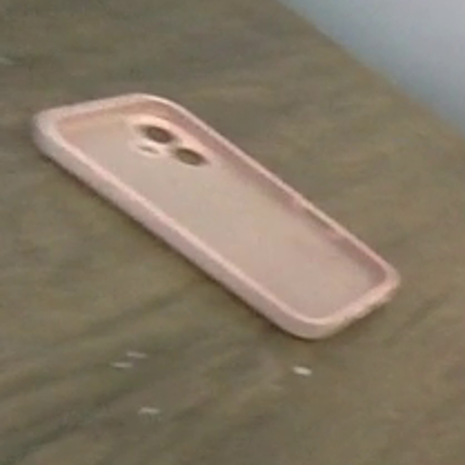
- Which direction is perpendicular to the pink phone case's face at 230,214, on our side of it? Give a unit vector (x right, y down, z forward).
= (0.25, -0.77, -0.59)
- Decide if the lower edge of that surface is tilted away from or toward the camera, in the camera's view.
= Toward
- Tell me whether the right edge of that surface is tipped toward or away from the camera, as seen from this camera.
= Away
